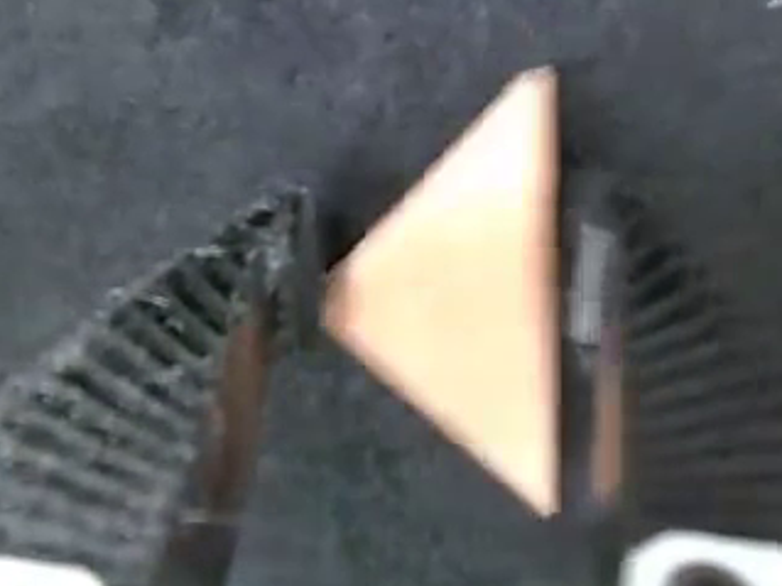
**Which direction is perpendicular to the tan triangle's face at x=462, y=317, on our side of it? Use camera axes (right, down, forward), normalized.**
(-0.13, 0.35, -0.93)

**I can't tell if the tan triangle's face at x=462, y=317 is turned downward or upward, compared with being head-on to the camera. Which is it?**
Down.

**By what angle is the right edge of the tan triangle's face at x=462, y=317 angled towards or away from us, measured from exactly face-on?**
Towards by 4 deg.

